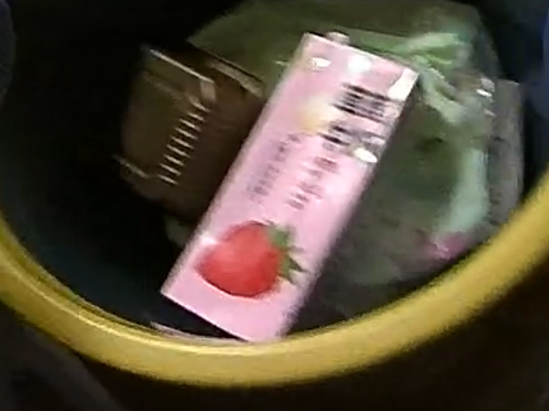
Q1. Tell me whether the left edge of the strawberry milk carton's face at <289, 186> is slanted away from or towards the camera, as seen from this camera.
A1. away

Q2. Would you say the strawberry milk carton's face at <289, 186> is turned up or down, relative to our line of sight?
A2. up

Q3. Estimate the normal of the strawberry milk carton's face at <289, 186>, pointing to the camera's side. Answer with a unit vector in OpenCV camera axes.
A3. [-0.31, -0.27, -0.91]

